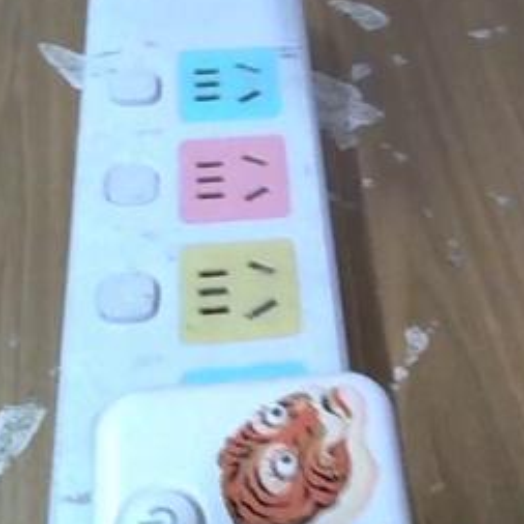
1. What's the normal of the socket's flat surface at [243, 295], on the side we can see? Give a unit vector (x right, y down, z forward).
(-0.05, -0.56, -0.83)
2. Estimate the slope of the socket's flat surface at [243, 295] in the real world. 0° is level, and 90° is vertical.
0°
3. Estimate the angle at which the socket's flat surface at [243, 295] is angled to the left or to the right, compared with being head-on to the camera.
To the left by 5°
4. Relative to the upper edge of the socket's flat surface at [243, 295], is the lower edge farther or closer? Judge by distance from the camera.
Closer
